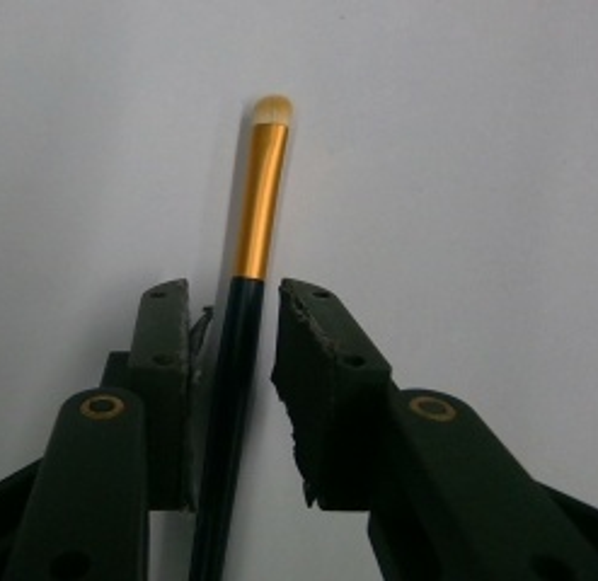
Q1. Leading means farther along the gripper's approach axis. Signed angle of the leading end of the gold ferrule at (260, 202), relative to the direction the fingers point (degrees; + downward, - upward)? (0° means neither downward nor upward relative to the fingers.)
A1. -64

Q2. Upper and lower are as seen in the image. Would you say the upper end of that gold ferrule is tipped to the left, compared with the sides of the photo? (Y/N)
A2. N

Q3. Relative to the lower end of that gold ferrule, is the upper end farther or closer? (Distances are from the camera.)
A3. farther

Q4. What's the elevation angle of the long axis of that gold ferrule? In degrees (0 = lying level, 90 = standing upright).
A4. 1 degree

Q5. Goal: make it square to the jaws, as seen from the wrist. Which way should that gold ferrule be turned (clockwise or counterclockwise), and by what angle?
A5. turn it counterclockwise by 10 degrees

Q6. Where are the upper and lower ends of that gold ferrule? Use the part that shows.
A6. (271, 123) and (249, 278)

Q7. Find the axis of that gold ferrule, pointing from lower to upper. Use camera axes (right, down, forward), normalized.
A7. x=0.12, y=-0.98, z=0.18

